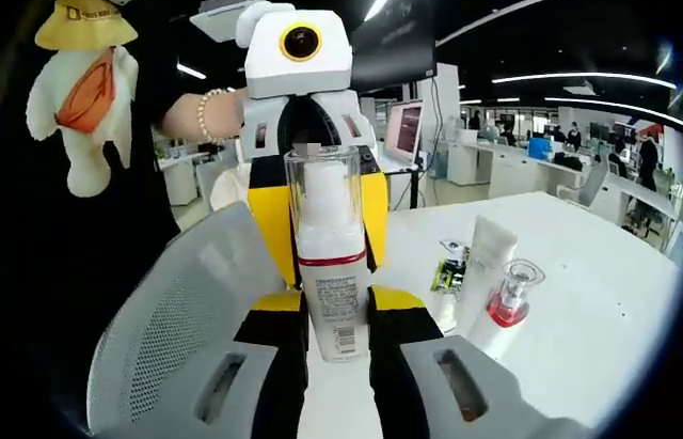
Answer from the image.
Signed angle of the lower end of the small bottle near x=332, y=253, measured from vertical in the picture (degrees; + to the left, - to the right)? -5
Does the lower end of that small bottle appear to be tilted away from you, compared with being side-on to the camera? yes
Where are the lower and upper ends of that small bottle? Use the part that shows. x=343, y=361 and x=323, y=144
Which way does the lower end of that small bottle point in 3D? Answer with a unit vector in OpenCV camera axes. [0.07, 0.95, 0.29]
